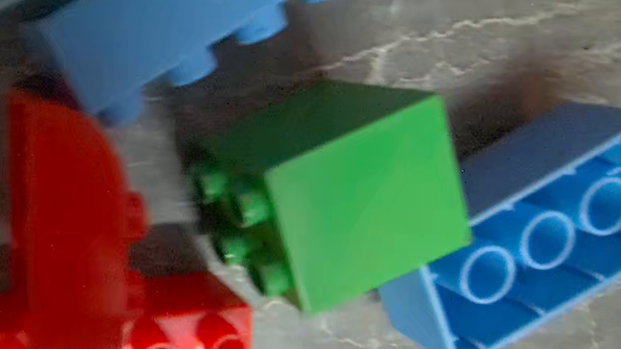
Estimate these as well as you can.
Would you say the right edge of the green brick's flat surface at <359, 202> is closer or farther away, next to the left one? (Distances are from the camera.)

farther away

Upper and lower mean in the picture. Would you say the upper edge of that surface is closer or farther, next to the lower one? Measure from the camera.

closer

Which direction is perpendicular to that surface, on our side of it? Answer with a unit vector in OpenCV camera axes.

(0.58, 0.22, -0.79)

